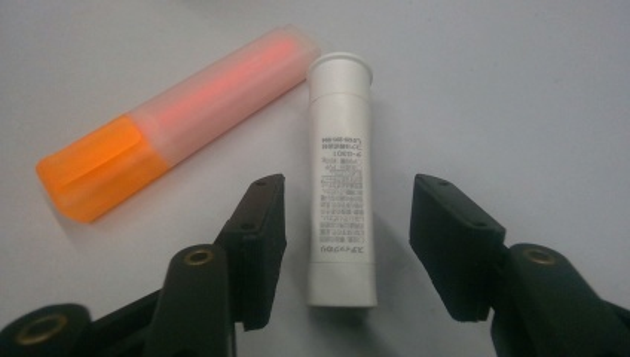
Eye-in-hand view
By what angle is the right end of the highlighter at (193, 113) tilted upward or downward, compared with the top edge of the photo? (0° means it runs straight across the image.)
Upward by 32 degrees.
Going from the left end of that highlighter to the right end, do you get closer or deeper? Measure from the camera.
Deeper.
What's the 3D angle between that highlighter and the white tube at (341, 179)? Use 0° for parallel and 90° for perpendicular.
46 degrees.
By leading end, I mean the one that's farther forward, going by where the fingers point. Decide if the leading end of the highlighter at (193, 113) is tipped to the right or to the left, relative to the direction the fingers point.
To the right.
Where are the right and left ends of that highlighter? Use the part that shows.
(313, 37) and (52, 204)
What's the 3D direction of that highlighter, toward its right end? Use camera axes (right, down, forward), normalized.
(0.72, -0.60, 0.34)
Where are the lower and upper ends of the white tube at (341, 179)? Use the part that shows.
(343, 307) and (338, 52)
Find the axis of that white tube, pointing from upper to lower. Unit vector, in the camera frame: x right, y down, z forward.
(-0.01, 0.92, -0.39)
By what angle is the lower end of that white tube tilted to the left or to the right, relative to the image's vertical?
To the right by 1 degree.
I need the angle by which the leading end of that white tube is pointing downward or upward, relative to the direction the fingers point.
Upward by 50 degrees.
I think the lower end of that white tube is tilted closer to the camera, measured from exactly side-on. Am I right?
Yes.
